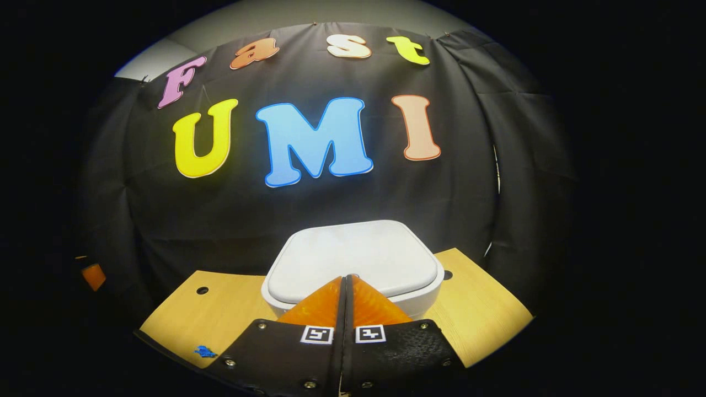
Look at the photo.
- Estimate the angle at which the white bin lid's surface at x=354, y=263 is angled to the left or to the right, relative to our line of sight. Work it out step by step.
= Normal (right, down, forward): (-0.08, -0.97, -0.25)
Result: 7° left
